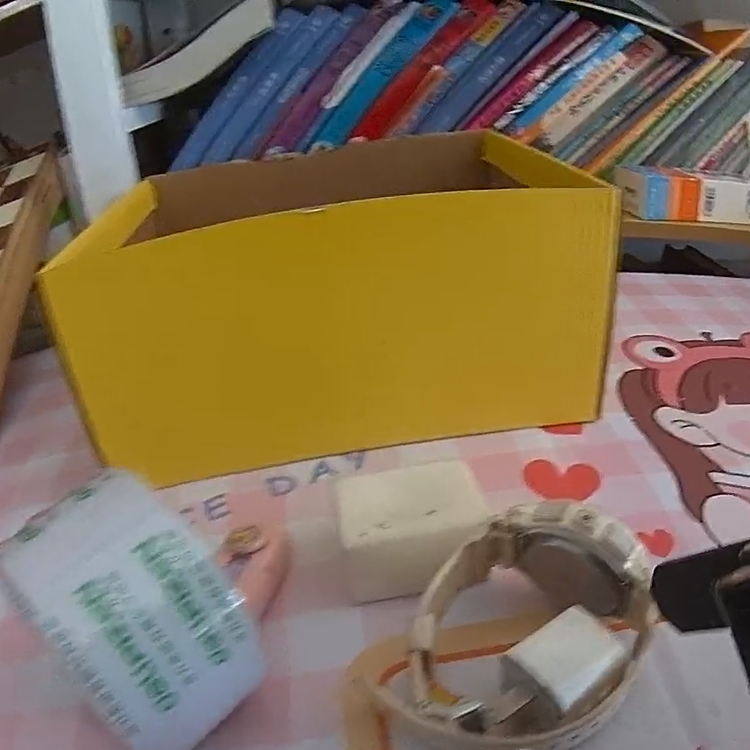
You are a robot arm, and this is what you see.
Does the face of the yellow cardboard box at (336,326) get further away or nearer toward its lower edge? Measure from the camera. Further away.
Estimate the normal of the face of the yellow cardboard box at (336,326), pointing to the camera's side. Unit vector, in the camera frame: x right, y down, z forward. [0.11, 0.48, -0.87]
